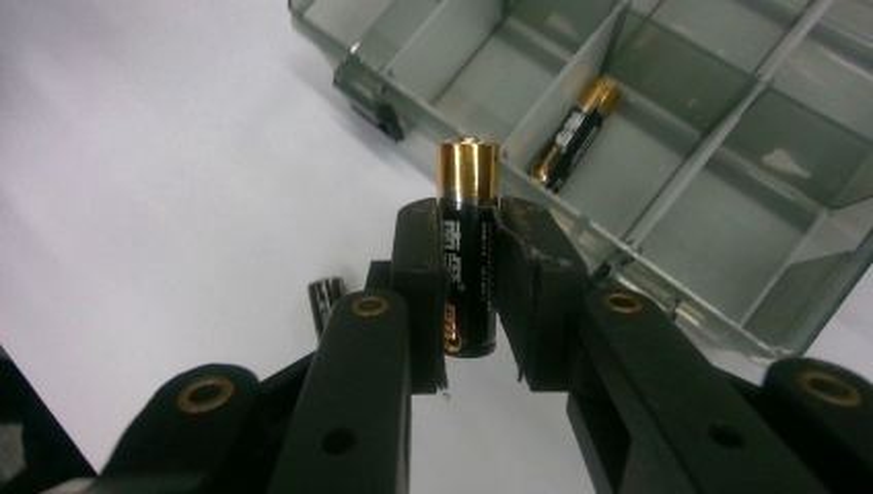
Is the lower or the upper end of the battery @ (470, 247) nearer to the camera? Upper
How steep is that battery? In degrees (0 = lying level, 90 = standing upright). 18°
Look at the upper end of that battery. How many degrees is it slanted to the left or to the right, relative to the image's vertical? 2° left
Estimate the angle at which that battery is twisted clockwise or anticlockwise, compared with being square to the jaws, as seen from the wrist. 3° anticlockwise
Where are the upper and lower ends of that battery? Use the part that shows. (467, 138) and (473, 357)
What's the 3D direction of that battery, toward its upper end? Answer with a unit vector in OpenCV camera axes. x=-0.04, y=-0.99, z=-0.14
